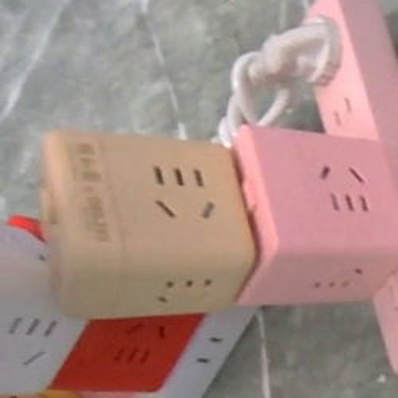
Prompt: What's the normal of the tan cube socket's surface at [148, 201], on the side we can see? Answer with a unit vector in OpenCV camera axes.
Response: [0.19, -0.51, -0.84]

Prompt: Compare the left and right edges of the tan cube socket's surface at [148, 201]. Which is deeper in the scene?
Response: right

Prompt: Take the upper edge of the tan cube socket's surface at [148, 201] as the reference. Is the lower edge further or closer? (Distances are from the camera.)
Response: closer

